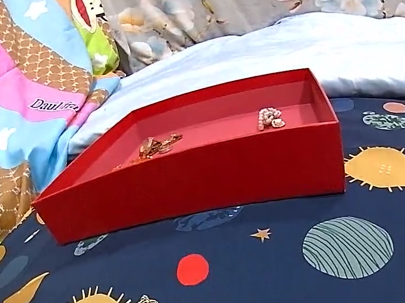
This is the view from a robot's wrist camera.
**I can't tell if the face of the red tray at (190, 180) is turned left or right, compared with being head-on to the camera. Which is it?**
Left.

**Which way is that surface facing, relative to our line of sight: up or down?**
Down.

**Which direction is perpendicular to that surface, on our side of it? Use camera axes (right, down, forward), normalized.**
x=-0.18, y=0.43, z=-0.89

